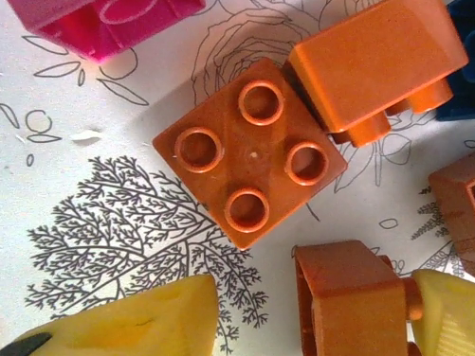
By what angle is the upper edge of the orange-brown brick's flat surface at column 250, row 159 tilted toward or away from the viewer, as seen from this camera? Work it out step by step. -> Normal (right, down, forward): (-0.03, 0.13, -0.99)
Result: Toward by 5 degrees.
